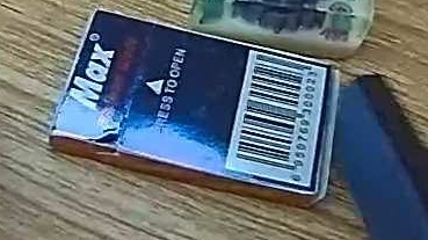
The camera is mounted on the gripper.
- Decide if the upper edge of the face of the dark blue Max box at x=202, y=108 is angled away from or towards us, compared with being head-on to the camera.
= Away
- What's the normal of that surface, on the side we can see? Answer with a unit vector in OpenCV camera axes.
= x=0.13, y=-0.40, z=-0.91
